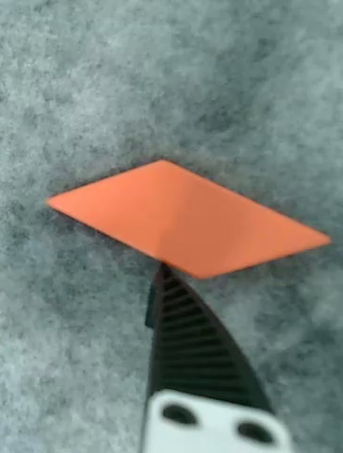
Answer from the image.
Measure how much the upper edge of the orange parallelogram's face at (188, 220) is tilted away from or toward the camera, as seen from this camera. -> 2° toward
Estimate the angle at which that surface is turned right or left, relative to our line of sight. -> 11° right
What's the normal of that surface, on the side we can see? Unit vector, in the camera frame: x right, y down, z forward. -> (0.16, 0.05, -0.99)
